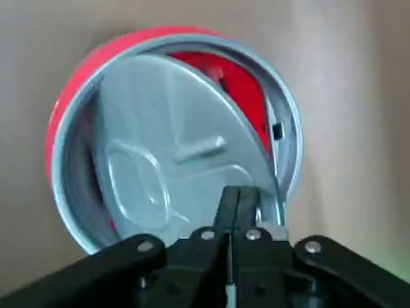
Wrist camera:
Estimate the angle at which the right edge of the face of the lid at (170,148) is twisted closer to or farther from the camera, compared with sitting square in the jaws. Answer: 23 deg closer
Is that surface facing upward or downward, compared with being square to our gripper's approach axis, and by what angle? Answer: 2 deg down
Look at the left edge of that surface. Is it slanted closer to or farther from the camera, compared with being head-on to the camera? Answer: farther
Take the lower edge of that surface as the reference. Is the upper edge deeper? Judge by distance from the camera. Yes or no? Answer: no
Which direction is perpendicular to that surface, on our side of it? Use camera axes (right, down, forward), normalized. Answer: (-0.54, 0.30, -0.79)
